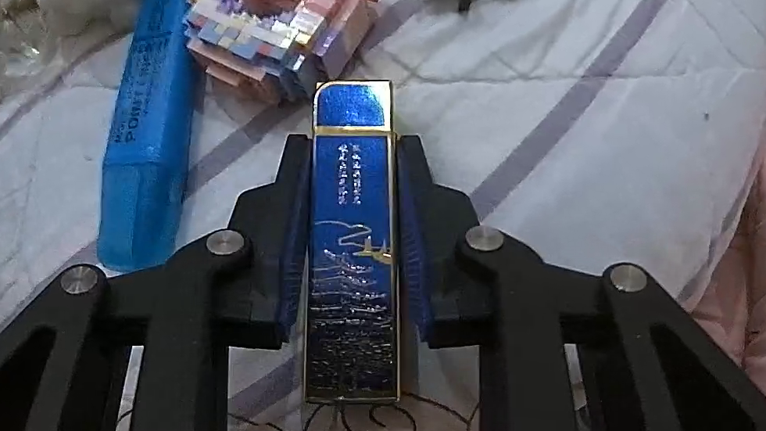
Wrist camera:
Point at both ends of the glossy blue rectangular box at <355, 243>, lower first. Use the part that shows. <354, 401> and <355, 81>
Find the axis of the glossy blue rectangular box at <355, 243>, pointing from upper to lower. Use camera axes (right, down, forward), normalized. (0.02, 0.98, -0.20)
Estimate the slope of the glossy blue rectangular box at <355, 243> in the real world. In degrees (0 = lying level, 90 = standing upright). 1°
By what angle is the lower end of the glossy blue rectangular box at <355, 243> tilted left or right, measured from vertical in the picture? 0°
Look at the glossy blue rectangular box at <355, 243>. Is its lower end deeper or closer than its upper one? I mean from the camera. Closer
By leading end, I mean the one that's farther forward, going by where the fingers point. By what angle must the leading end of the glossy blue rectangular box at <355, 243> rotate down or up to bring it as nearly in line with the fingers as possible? Turn it 42° down
